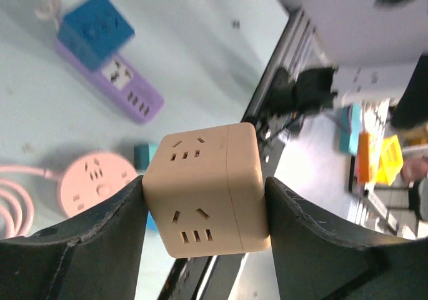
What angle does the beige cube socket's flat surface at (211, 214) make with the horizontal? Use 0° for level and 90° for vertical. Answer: 49 degrees
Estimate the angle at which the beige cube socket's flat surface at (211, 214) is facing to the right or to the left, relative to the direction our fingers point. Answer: left by 4 degrees
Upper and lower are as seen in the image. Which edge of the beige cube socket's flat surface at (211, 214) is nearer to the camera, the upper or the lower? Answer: upper
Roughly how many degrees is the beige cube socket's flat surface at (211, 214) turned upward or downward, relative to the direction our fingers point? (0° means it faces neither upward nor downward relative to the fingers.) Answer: up by 27 degrees
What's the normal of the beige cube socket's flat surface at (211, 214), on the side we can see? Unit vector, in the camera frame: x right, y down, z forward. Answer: x=-0.05, y=0.40, z=-0.91
